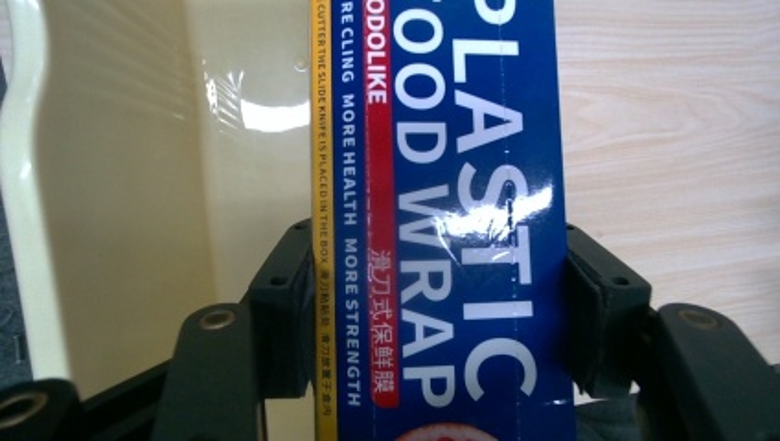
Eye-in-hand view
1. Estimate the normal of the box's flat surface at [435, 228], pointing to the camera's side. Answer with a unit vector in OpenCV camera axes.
x=0.07, y=-0.07, z=-1.00
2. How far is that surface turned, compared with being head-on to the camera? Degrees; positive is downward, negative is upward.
-3
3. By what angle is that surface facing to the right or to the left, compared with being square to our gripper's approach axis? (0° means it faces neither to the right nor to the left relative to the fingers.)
4° to the right
